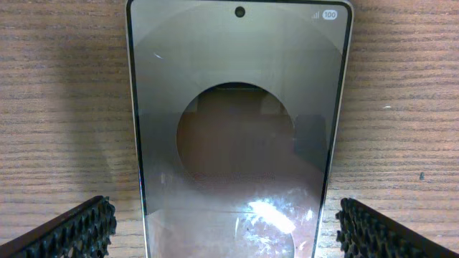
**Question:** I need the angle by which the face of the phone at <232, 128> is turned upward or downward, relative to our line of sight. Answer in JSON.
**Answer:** {"direction": "down", "degrees": 17}

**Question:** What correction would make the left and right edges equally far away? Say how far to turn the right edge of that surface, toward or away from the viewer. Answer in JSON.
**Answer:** {"turn": "toward", "degrees": 2}

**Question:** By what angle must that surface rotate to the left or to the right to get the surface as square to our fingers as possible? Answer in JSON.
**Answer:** {"turn": "left", "degrees": 2}

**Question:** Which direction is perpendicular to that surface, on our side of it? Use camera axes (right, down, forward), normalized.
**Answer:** (0.02, 0.29, -0.96)

